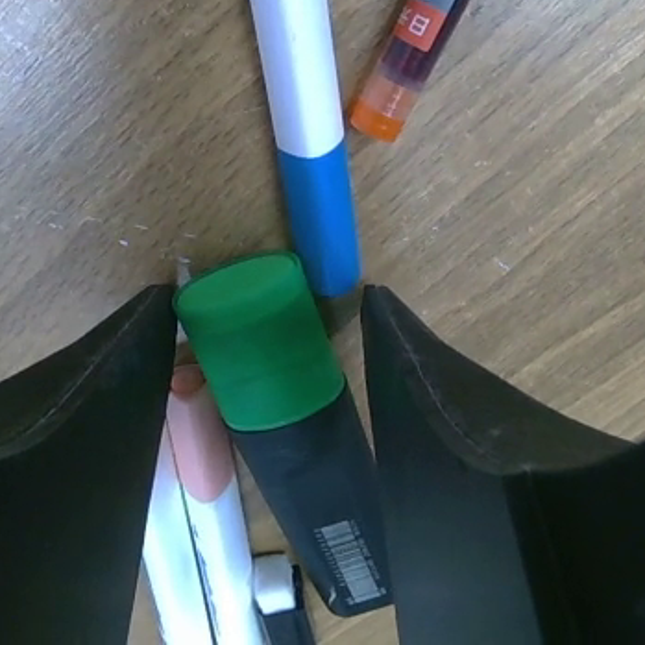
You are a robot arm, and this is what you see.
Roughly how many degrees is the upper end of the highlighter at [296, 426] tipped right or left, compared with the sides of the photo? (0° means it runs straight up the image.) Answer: 22 deg left
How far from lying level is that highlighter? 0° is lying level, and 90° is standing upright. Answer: 7 deg
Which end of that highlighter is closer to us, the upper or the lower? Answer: upper
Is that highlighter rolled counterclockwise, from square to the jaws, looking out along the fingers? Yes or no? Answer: yes
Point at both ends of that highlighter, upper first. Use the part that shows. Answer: [230, 262] and [370, 612]
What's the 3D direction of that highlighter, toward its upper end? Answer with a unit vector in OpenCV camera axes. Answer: (-0.30, -0.83, -0.47)
